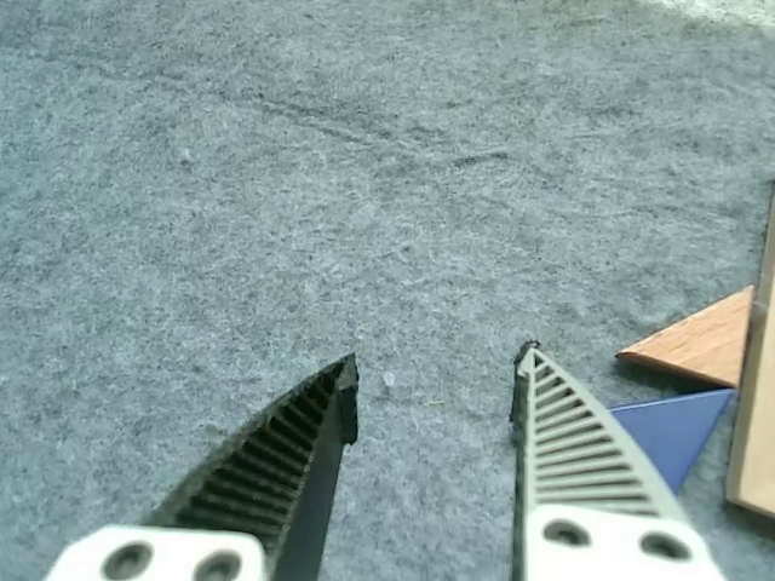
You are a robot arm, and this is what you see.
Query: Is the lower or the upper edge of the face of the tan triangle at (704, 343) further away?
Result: upper
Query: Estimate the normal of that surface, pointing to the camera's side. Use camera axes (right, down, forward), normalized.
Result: (-0.09, -0.37, -0.92)
